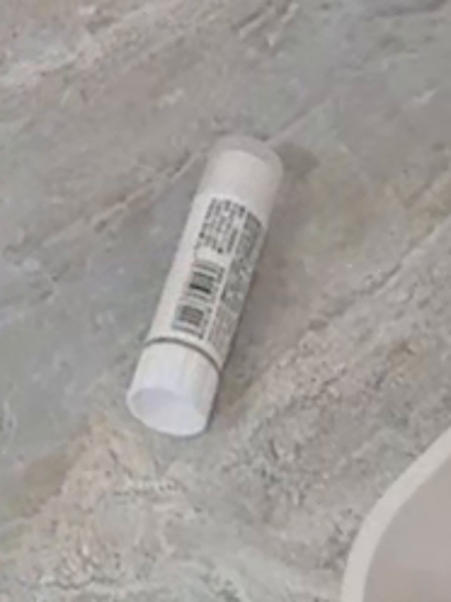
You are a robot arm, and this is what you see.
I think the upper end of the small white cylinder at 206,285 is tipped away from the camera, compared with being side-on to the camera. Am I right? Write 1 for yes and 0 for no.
1
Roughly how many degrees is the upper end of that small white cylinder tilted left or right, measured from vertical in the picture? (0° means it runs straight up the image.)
right by 18°
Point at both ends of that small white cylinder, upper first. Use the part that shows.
253,140 and 159,433
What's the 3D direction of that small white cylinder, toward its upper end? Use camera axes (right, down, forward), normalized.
[0.27, -0.80, 0.53]
